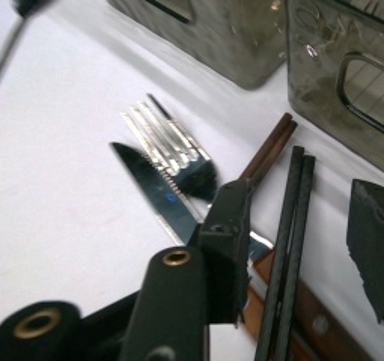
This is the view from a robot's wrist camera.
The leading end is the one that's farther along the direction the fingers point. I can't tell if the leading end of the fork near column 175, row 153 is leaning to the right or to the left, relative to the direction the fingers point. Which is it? Left.
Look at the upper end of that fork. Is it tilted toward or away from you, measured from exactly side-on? Away.
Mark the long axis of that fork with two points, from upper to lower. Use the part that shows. column 133, row 103 and column 215, row 199
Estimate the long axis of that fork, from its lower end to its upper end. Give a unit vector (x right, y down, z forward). (-0.53, -0.65, 0.54)
